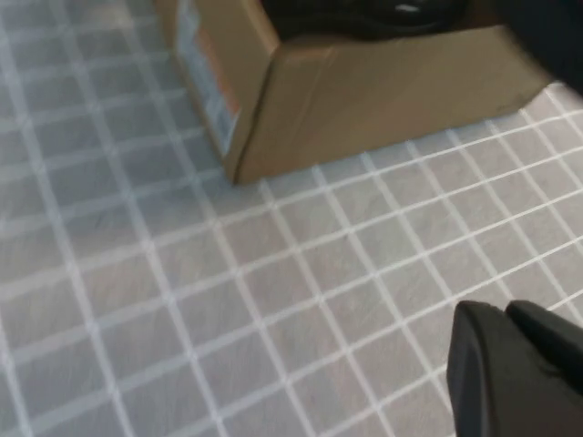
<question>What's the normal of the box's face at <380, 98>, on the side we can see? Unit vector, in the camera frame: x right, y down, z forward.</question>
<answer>(0.41, 0.85, -0.33)</answer>
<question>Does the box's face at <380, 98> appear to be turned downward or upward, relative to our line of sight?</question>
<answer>down</answer>
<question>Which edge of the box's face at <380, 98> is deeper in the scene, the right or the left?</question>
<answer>right</answer>
